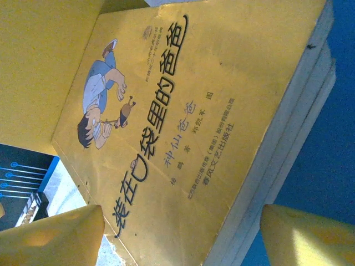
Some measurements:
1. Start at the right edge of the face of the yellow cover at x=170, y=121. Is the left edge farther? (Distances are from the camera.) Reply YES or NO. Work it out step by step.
Normal (right, down, forward): [-0.67, -0.22, -0.71]
Result: YES
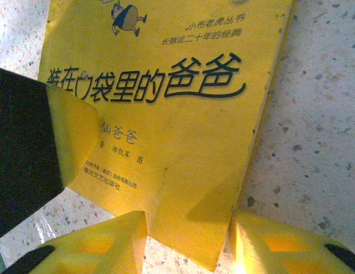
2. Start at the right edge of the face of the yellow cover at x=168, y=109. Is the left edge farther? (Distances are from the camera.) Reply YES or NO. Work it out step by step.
Normal (right, down, forward): [-0.49, -0.02, -0.87]
Result: YES
